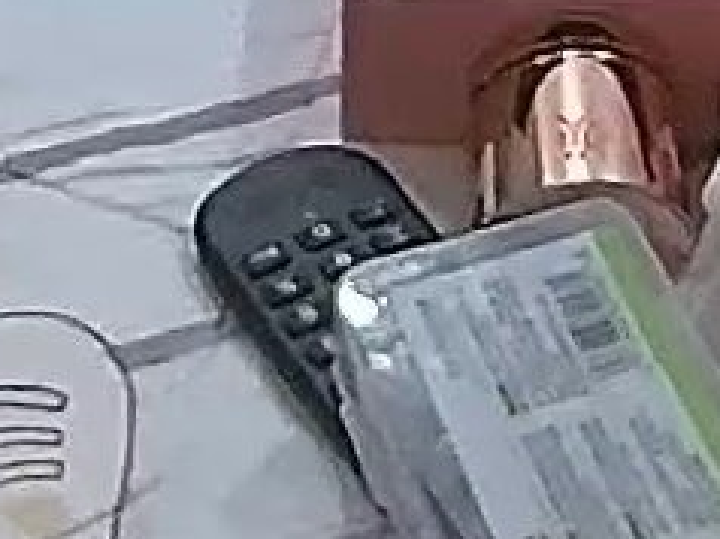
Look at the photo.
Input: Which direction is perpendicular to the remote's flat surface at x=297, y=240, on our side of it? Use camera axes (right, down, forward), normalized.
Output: (-0.03, -0.65, -0.76)
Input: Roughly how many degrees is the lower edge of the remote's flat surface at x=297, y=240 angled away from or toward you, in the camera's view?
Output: 42 degrees toward me.
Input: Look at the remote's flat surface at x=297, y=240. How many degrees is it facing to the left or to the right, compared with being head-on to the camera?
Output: 4 degrees to the left.
